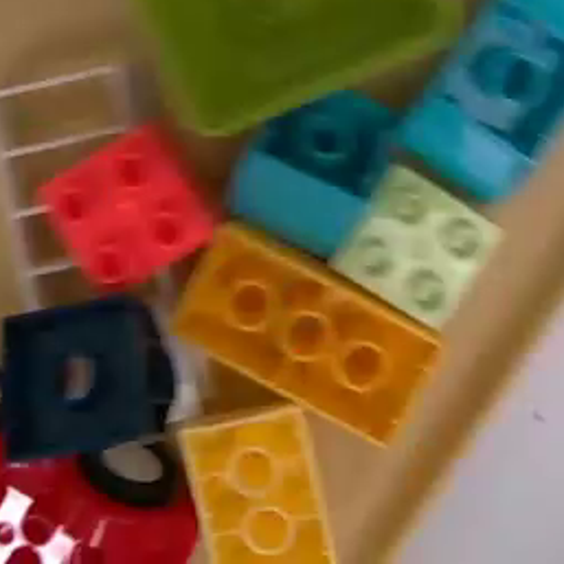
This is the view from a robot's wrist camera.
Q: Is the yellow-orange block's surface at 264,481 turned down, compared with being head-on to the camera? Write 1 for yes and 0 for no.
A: 1
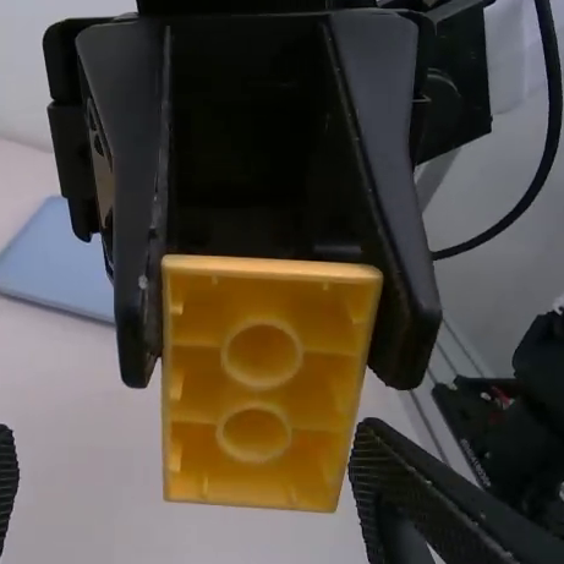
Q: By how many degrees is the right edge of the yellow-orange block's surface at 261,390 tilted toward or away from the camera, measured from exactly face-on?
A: away by 6 deg
